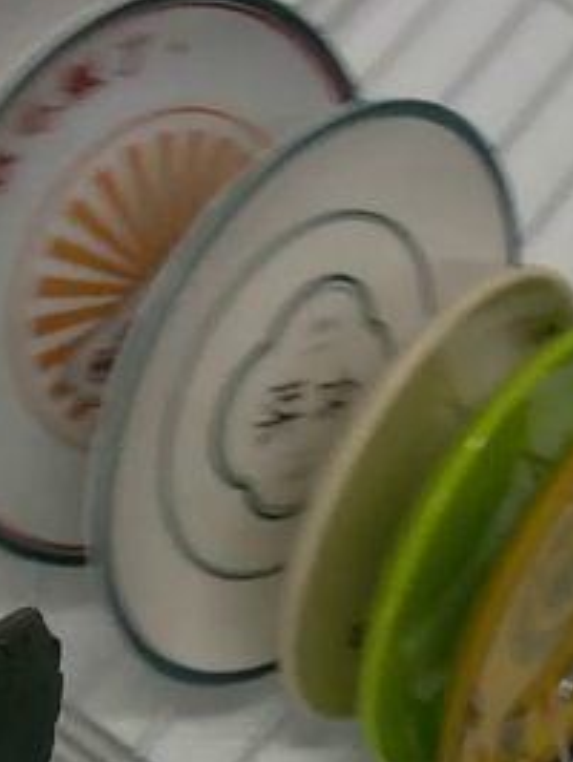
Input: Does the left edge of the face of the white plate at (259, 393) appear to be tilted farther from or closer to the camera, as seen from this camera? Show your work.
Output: Normal (right, down, forward): x=0.72, y=0.34, z=-0.60
Result: closer to the camera
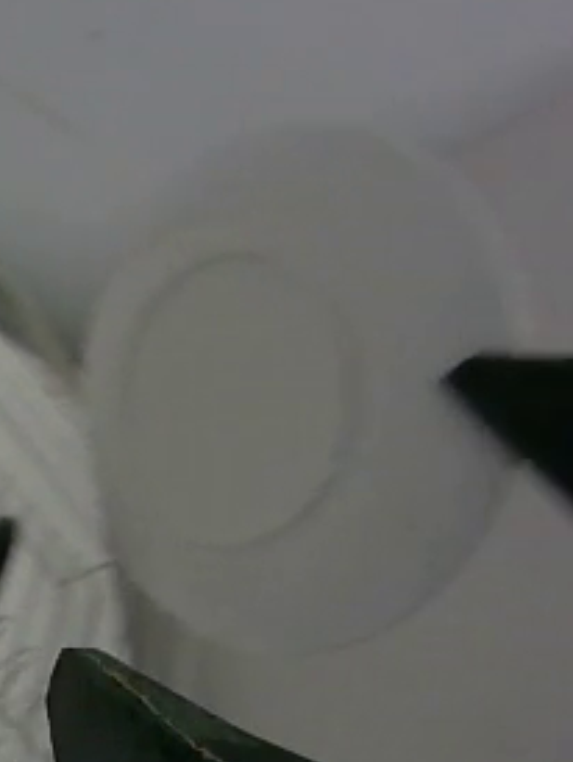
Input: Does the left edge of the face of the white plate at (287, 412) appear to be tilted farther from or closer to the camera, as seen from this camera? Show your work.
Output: Normal (right, down, forward): x=-0.41, y=-0.07, z=-0.91
Result: farther from the camera
